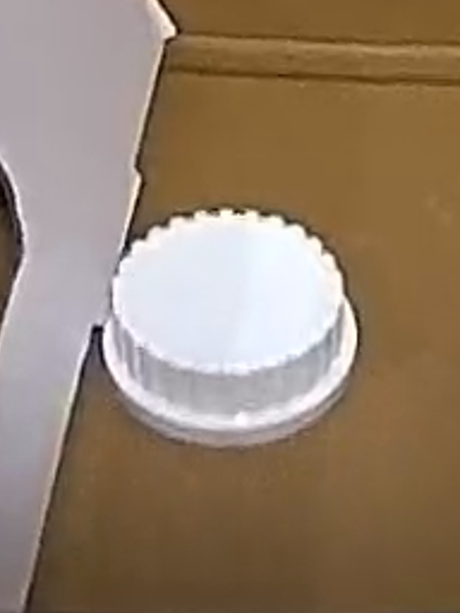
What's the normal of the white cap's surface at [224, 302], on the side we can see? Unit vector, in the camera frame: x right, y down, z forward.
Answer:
x=-0.04, y=-0.63, z=-0.77
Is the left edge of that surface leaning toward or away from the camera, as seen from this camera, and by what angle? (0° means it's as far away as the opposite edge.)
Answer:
Away by 3°.
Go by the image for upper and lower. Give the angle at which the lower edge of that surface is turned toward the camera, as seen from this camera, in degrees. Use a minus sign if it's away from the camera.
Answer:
39
